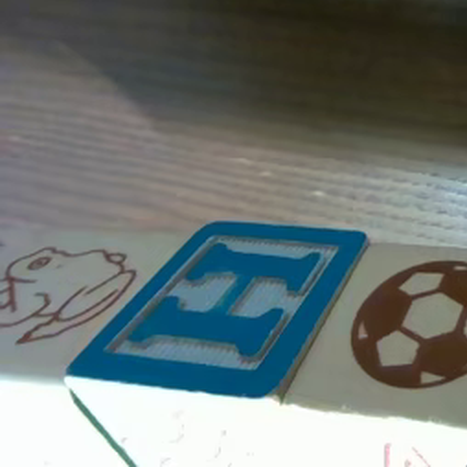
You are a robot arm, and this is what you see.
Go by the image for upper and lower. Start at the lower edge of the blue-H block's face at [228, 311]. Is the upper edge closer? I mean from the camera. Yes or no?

no

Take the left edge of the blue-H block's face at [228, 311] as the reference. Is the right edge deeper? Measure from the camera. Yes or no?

no

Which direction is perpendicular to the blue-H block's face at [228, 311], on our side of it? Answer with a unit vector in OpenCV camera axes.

[-0.41, -0.72, -0.56]

